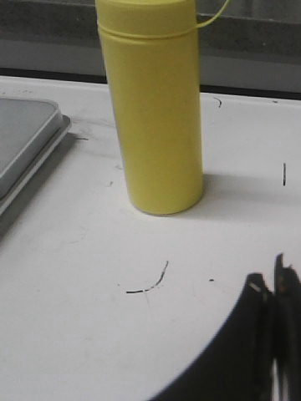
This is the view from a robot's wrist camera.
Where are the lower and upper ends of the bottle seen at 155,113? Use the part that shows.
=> 167,213 and 142,0
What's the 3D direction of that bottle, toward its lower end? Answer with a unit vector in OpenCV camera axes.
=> (0.11, 0.76, 0.64)
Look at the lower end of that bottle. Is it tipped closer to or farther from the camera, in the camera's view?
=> farther
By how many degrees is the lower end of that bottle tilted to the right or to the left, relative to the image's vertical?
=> 7° right
